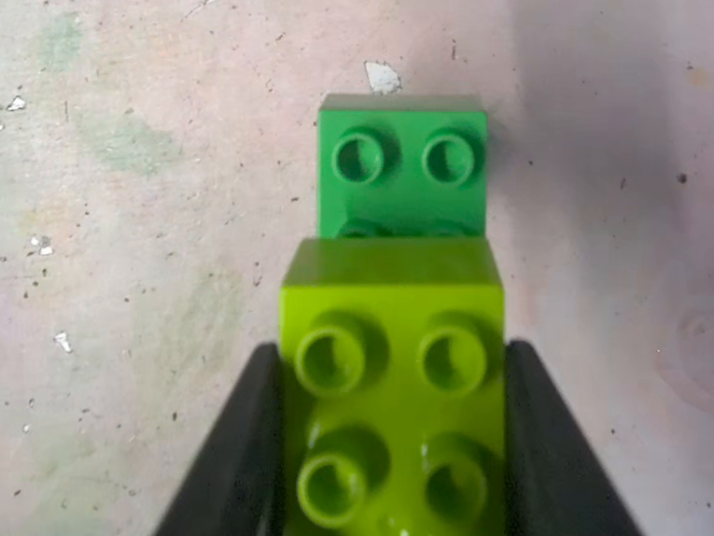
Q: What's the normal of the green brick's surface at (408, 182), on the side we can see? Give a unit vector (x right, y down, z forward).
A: x=-0.10, y=0.29, z=-0.95
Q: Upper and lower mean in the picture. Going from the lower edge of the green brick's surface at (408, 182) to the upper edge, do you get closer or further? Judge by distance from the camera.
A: closer
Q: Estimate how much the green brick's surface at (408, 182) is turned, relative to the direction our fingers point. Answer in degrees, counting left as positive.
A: 4
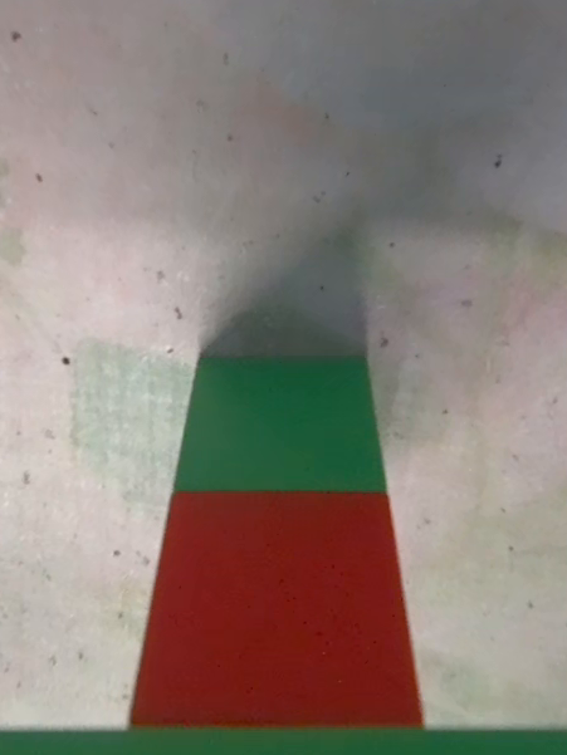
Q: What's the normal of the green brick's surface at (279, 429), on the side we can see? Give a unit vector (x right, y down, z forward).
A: x=0.02, y=-0.85, z=-0.53
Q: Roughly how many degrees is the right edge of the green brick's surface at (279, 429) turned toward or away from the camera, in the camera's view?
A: away from the camera by 2°
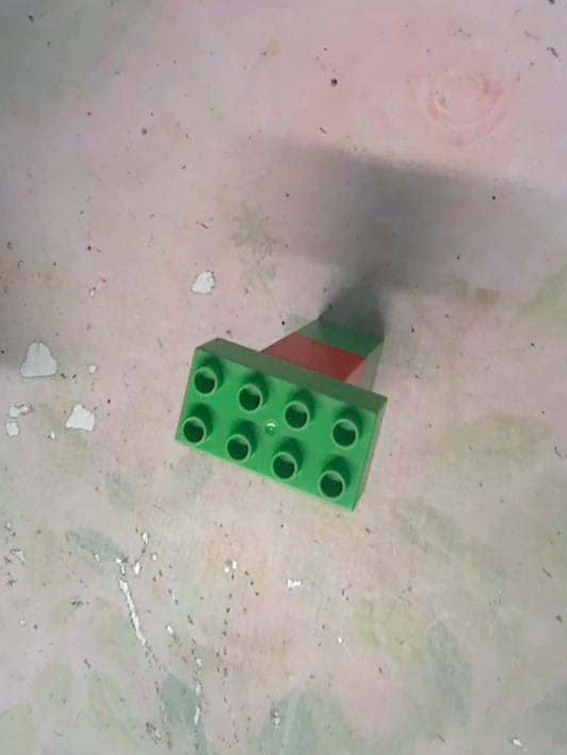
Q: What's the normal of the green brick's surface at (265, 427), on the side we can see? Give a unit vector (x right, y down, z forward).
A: x=-0.24, y=0.28, z=-0.93
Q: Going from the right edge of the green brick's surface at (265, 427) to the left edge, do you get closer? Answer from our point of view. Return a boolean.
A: false
